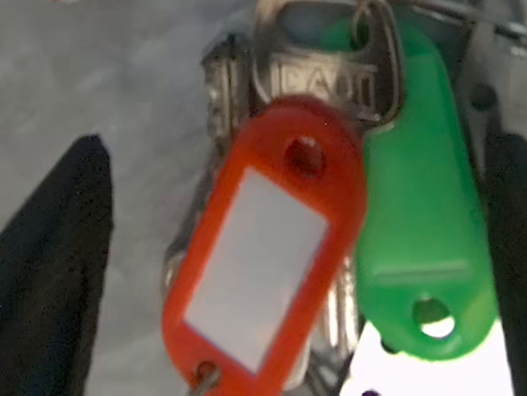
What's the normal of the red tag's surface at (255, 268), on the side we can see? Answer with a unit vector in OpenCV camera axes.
x=-0.26, y=0.53, z=-0.81
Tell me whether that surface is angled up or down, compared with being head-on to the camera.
down
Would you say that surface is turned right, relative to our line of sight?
no
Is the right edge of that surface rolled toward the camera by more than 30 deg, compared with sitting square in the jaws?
no
